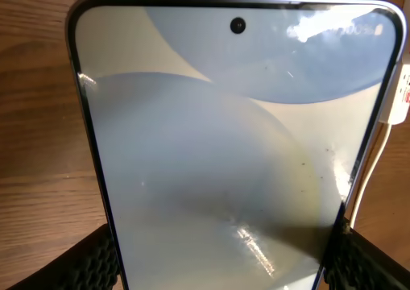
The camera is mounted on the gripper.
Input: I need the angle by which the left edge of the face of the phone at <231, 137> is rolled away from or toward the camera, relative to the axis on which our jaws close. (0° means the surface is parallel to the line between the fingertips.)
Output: 0 degrees.
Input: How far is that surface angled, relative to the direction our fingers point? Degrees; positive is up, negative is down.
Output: -2
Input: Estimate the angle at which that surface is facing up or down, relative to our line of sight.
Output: 26 degrees down.
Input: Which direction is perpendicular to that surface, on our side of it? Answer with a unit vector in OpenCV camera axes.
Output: [-0.02, 0.47, -0.88]
